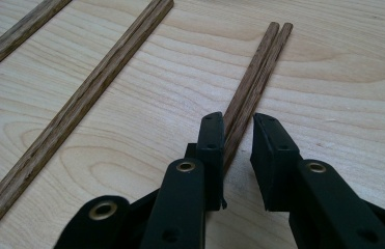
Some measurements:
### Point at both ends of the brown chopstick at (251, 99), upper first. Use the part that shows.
(288, 22) and (217, 167)

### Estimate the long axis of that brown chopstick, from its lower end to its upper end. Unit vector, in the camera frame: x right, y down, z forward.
(0.47, -0.81, 0.34)

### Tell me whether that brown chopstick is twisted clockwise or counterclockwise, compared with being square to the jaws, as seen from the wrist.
clockwise

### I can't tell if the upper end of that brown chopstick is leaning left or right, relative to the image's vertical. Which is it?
right

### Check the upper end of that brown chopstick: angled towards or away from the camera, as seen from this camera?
away

